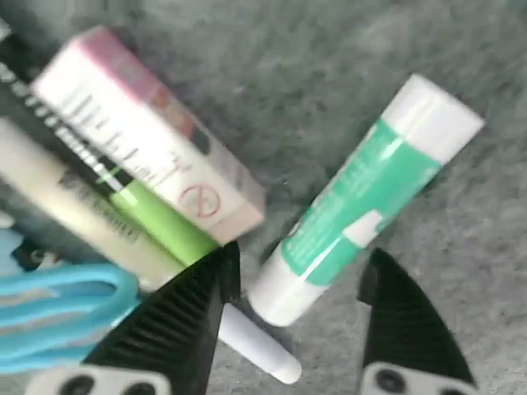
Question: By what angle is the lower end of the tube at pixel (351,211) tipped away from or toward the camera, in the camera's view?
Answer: 21 degrees away

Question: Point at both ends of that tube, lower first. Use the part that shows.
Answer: (259,316) and (453,96)

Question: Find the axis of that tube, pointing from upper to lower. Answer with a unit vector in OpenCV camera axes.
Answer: [-0.53, 0.73, 0.42]

